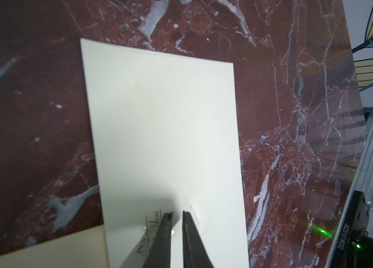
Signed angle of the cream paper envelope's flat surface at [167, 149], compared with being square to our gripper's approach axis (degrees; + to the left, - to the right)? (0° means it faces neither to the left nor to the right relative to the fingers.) -31
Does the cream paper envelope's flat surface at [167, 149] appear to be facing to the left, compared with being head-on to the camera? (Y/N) N
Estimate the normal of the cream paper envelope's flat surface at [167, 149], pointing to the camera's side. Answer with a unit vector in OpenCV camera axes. [0.53, 0.00, -0.85]
